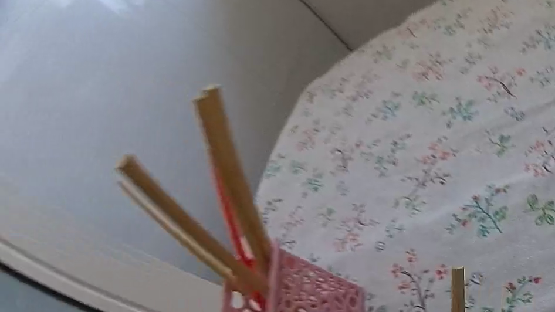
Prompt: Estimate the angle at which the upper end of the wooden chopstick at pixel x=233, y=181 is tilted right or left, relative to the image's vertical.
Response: 20° left

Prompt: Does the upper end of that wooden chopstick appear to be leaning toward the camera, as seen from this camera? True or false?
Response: true

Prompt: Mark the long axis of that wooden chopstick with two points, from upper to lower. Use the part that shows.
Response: x=204, y=89 and x=272, y=271

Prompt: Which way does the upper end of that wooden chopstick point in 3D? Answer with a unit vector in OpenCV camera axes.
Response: x=-0.26, y=-0.85, z=-0.46

